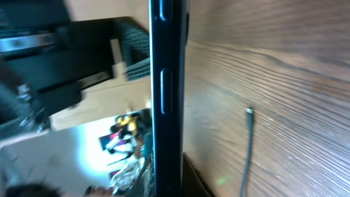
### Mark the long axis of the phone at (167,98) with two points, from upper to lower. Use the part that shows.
(165,0) and (169,196)

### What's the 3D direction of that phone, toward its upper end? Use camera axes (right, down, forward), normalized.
x=-0.01, y=-0.97, z=-0.25

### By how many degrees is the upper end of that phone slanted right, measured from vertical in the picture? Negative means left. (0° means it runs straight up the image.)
-1

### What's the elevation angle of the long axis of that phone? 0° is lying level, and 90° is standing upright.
8 degrees

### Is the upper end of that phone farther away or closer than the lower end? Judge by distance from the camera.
Closer

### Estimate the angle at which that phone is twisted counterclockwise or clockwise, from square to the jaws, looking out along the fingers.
1 degree counterclockwise

